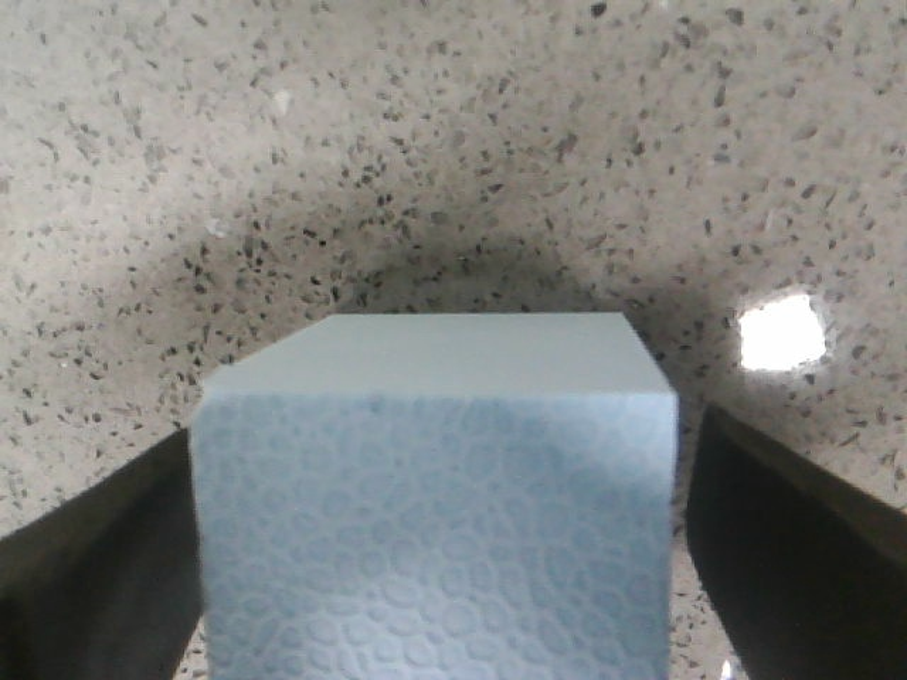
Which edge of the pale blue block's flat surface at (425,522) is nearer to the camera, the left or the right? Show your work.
Normal (right, down, forward): x=-0.13, y=0.18, z=-0.98
Result: Right
